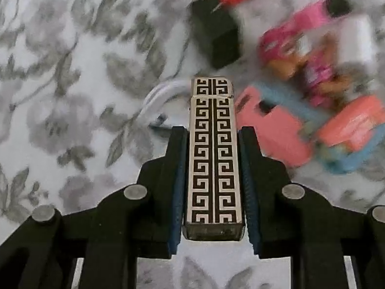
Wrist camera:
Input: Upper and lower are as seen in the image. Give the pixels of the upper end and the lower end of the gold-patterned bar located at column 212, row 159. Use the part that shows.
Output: column 211, row 77 and column 214, row 241
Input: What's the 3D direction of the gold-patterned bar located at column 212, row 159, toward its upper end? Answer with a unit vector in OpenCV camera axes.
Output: [0.04, -0.74, 0.67]
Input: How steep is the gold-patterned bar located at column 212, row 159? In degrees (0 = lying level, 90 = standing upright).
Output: 33 degrees.
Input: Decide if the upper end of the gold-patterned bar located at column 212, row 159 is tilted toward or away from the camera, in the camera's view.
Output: Away.
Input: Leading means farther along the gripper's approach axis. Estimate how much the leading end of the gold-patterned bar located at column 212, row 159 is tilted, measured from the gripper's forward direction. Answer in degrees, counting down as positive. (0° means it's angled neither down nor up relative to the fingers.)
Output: -16
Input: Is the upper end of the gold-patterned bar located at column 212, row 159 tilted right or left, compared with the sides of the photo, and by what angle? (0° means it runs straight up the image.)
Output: 1 degree left.
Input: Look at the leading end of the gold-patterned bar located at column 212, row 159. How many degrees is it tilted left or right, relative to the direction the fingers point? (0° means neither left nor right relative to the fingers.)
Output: 0 degrees.
